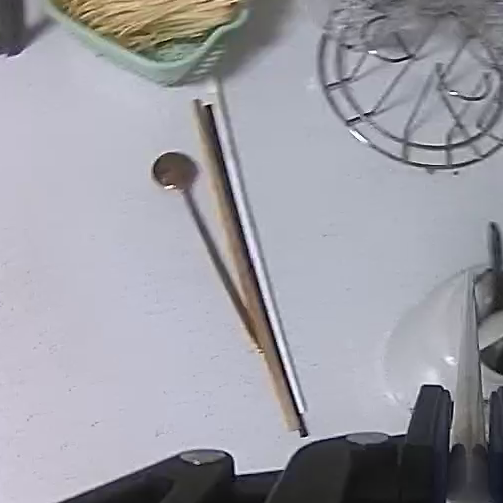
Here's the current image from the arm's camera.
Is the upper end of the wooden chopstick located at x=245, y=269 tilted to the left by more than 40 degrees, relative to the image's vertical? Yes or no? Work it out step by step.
Ends: upper x=200, y=98; lower x=298, y=438
Result: No.
